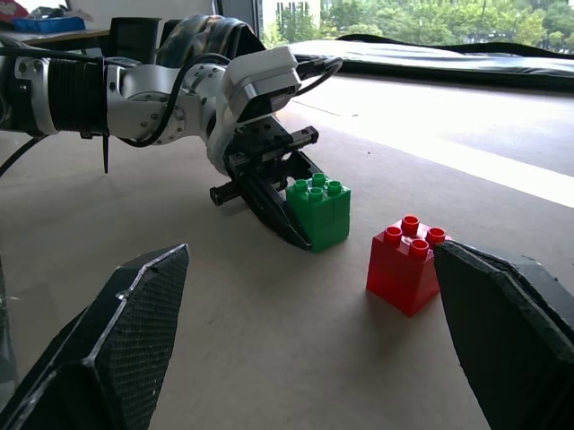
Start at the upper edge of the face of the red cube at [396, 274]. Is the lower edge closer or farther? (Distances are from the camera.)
Farther.
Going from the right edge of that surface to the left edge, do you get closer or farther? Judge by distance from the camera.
Farther.
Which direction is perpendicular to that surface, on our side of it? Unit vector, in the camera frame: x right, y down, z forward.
[-0.74, 0.31, -0.59]
